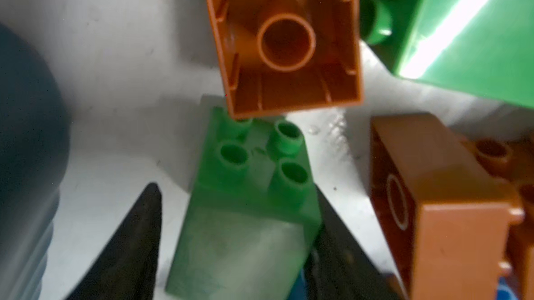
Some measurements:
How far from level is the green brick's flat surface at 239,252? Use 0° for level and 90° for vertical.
0 deg
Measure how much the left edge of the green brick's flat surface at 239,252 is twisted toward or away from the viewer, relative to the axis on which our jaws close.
away by 6 deg
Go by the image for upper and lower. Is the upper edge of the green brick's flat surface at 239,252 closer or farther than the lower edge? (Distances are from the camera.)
closer
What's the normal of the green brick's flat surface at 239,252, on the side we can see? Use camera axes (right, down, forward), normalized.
x=0.01, y=0.63, z=-0.78
